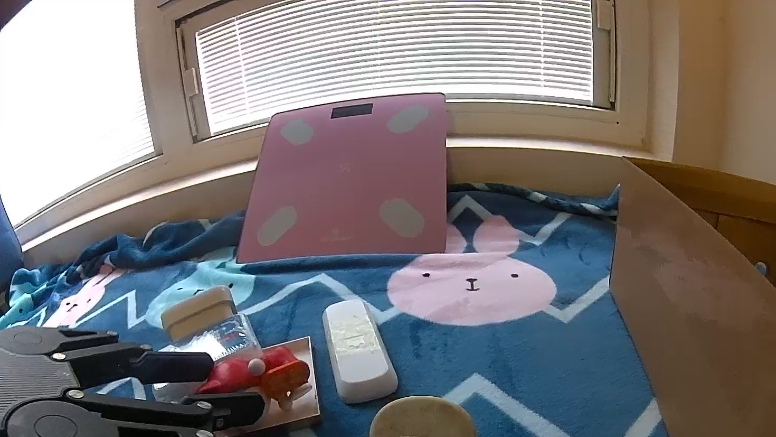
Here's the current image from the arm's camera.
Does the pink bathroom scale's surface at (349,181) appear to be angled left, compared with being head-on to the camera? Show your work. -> Normal (right, down, forward): x=-0.18, y=-0.48, z=-0.86
Result: yes
